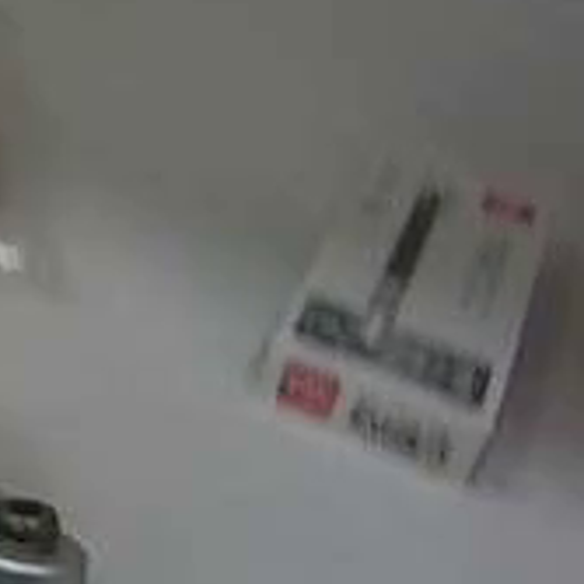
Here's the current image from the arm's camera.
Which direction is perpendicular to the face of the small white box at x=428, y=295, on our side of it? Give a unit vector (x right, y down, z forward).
x=0.31, y=-0.79, z=-0.53
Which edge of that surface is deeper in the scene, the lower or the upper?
Upper
